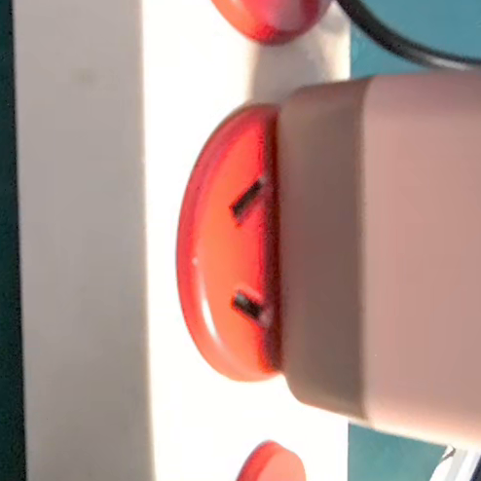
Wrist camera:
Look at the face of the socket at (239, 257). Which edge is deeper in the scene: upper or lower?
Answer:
the lower edge
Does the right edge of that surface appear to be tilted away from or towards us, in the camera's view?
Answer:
away from us
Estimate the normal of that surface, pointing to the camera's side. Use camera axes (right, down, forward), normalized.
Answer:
[0.74, 0.12, -0.66]
